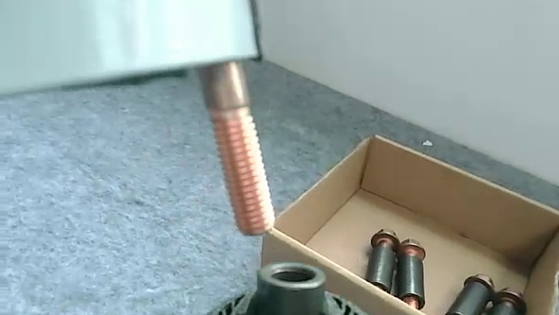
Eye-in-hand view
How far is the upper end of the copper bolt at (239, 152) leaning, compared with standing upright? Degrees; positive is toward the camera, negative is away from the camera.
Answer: -22
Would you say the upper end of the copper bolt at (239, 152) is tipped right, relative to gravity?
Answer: no
